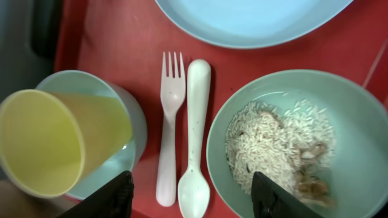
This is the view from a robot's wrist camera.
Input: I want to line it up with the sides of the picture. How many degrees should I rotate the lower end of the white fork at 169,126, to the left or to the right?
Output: Turn it 4° to the right.
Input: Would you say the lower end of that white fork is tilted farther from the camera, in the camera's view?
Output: Yes.
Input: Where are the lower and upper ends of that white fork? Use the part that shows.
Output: 164,206 and 174,52
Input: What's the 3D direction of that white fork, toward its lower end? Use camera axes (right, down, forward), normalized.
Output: [-0.08, 0.99, 0.12]
